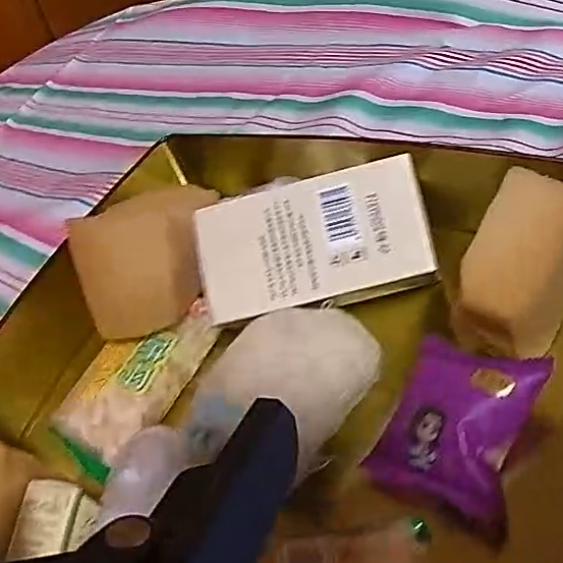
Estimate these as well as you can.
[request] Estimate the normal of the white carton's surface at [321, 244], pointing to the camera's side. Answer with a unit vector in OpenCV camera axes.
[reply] x=-0.26, y=-0.06, z=-0.96
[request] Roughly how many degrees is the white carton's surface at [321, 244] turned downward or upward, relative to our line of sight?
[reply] 7 degrees up
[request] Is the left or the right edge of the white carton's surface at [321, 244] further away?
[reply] Left
